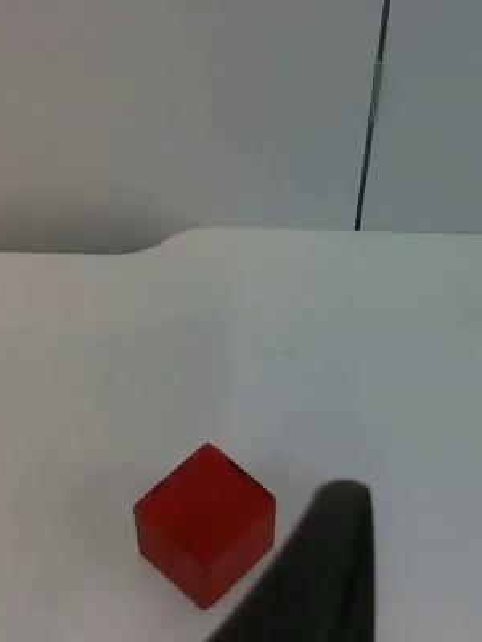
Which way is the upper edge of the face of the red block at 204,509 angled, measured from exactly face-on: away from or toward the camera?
Away from the camera.
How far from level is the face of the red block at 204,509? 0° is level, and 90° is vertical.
2 deg.
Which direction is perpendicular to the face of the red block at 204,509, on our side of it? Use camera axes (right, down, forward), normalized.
x=0.02, y=-0.65, z=-0.76
